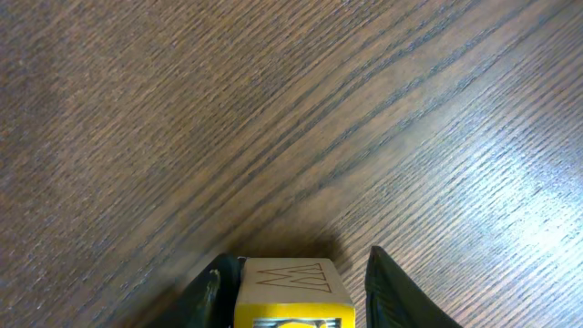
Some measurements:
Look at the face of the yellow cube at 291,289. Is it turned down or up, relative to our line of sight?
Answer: Up
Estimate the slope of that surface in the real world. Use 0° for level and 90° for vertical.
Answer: 89°
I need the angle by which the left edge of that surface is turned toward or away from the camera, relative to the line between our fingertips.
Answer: 2° toward
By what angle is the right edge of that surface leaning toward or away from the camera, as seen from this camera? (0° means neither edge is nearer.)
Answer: 5° away
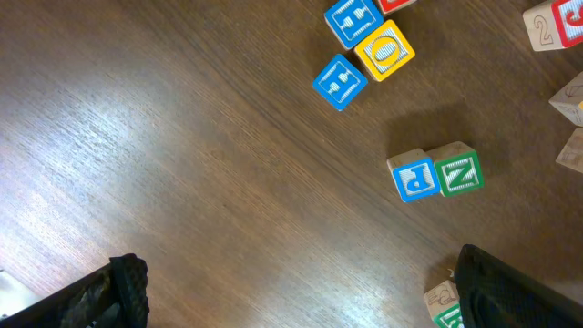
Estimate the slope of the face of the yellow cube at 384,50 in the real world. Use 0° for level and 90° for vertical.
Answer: 2°
